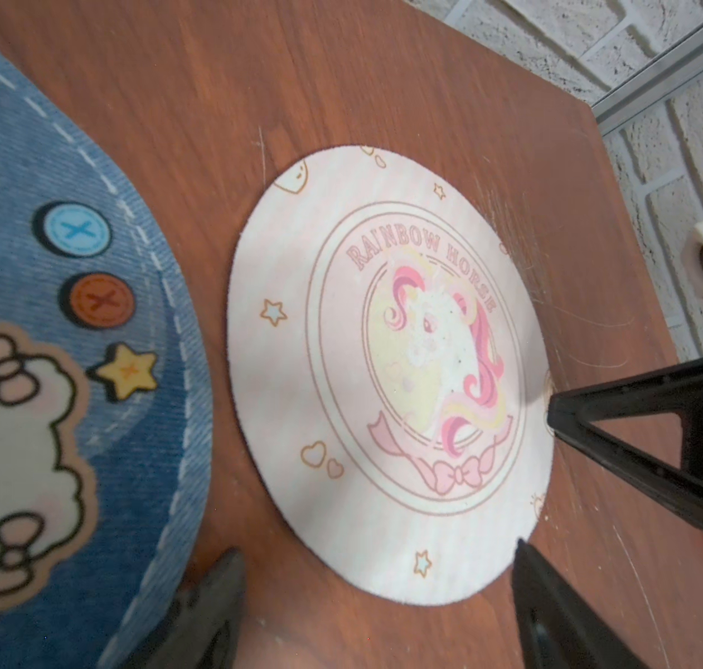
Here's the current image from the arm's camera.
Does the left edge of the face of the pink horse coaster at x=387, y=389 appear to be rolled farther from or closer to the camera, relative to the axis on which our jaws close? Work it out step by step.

Normal (right, down, forward): x=0.53, y=-0.27, z=-0.80
Line between the fingertips: x=1.00, y=-0.01, z=-0.08
Result: closer

